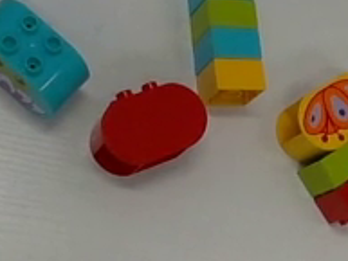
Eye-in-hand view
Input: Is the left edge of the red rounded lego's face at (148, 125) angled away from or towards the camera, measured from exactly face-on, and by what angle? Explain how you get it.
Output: Normal (right, down, forward): [0.29, -0.26, -0.92]
Result: towards the camera by 16°
